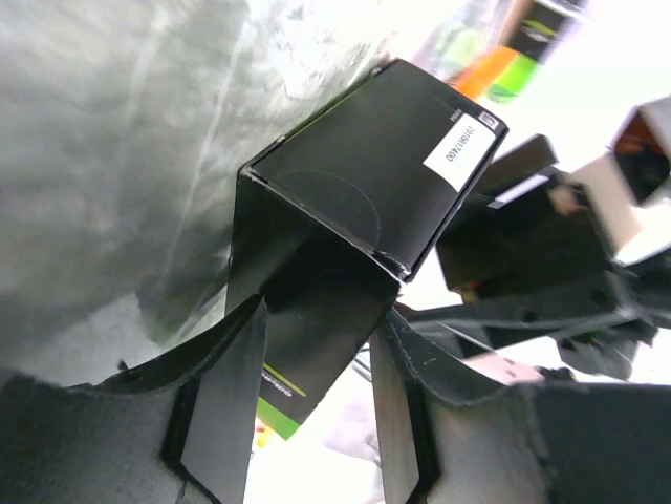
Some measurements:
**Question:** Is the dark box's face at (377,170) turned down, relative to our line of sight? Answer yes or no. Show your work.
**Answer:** Normal (right, down, forward): [0.29, -0.54, -0.79]
Result: no

